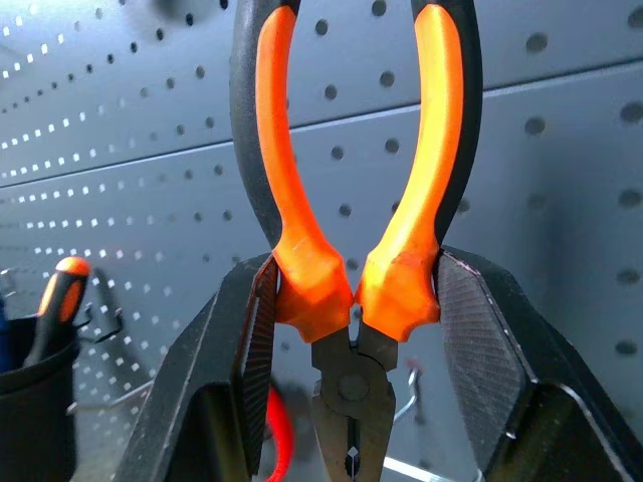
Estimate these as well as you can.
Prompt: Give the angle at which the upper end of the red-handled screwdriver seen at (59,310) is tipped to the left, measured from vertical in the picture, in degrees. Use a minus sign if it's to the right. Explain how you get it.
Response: Ends: upper (75,256); lower (41,367)
Result: -17

